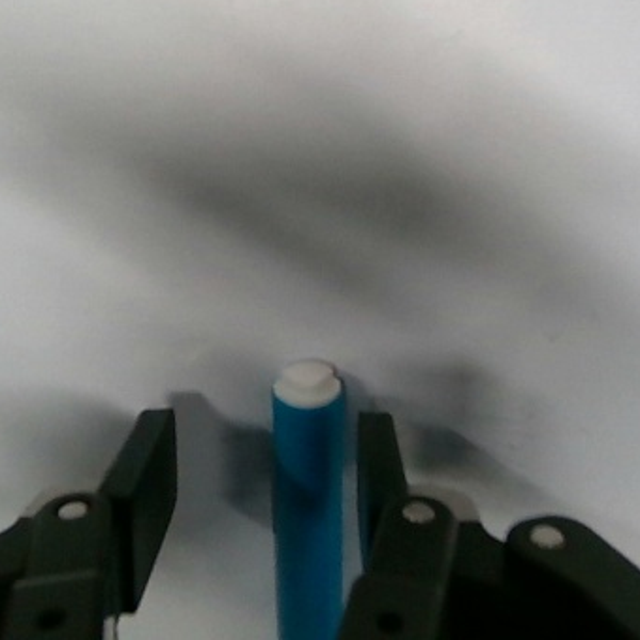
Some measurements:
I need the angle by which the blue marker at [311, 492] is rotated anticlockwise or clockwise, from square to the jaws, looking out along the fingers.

0 degrees

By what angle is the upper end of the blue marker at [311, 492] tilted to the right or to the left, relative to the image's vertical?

0 degrees

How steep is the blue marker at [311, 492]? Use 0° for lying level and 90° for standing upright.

1 degree

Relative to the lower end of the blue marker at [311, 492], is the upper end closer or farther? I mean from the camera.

closer

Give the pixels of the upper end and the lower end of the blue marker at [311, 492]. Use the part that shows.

[310, 362] and [312, 639]

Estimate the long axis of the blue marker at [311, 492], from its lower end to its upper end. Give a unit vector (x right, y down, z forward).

(0.00, -0.94, -0.33)

